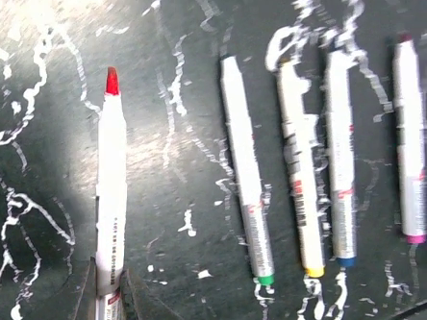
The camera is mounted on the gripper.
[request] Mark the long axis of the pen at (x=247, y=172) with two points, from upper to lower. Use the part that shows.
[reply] (x=228, y=56) and (x=265, y=285)
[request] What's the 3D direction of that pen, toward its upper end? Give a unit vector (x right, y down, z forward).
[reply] (-0.20, -0.93, -0.30)
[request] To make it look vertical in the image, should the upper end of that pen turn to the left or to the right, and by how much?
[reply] turn it to the right by 9 degrees
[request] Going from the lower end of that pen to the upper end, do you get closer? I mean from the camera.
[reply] yes
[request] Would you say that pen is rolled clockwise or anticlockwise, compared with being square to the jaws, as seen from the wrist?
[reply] anticlockwise
